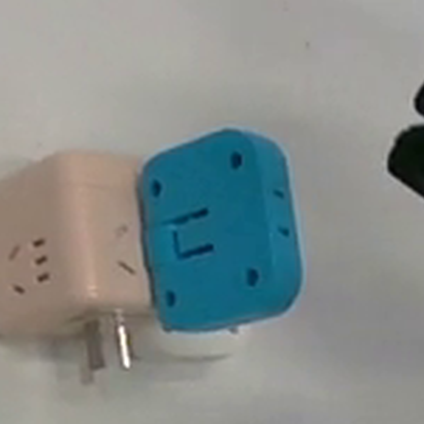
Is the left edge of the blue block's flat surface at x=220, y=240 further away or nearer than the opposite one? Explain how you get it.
Normal (right, down, forward): [-0.62, -0.09, -0.78]
Result: Further away.

